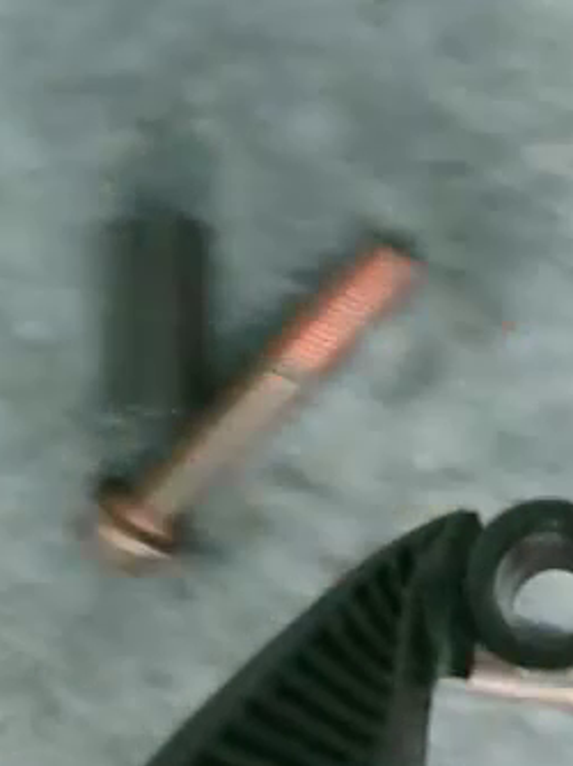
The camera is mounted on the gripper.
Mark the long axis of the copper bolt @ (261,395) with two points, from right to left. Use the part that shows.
(405,252) and (102,553)
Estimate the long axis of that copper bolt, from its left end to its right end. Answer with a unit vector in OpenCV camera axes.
(0.65, -0.68, -0.34)
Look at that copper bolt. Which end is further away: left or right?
the left end
